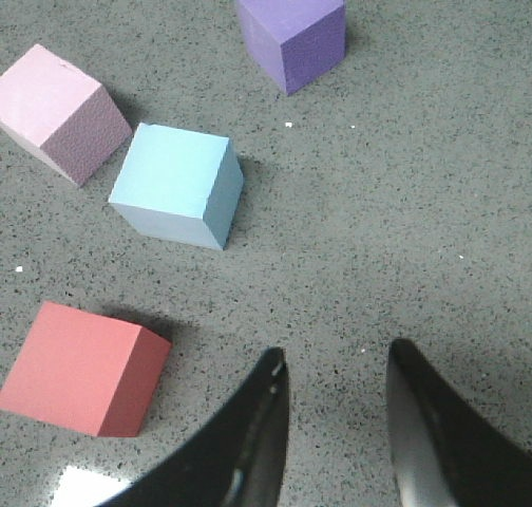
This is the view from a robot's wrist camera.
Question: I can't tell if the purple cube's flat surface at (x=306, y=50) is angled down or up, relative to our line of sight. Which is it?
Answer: down

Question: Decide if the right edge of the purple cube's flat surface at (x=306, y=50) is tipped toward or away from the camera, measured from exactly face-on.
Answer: away

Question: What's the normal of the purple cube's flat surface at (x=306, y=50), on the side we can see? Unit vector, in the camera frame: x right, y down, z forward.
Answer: x=0.59, y=0.73, z=-0.34

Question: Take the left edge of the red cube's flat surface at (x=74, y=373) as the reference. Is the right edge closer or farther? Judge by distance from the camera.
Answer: closer

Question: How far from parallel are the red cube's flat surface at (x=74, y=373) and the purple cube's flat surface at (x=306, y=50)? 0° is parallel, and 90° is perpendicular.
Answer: 90 degrees

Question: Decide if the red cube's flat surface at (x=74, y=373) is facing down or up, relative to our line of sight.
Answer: up

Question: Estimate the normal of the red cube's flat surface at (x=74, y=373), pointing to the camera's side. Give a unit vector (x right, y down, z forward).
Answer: x=-0.13, y=-0.33, z=-0.94

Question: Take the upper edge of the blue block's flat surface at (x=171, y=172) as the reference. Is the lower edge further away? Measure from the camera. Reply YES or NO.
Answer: NO

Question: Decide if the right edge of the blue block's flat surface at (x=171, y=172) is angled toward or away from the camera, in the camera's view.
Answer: toward

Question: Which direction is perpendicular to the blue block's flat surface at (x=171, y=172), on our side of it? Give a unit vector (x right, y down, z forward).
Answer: x=-0.12, y=-0.32, z=-0.94

